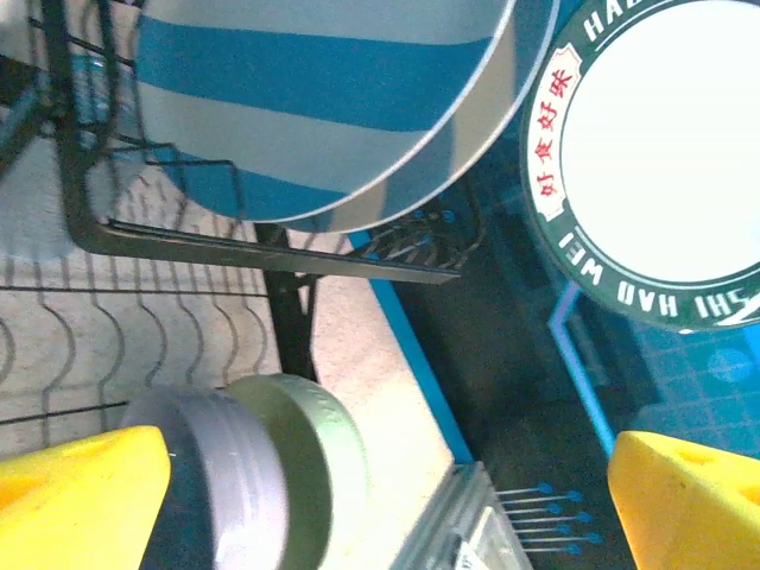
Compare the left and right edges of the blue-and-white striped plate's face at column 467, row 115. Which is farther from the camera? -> left
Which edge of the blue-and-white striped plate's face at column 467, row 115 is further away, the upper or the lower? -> upper
